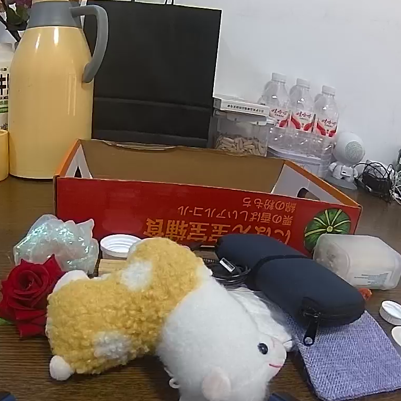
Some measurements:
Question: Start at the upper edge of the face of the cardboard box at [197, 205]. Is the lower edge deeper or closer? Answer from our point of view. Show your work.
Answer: Normal (right, down, forward): x=0.19, y=0.35, z=-0.92
Result: deeper

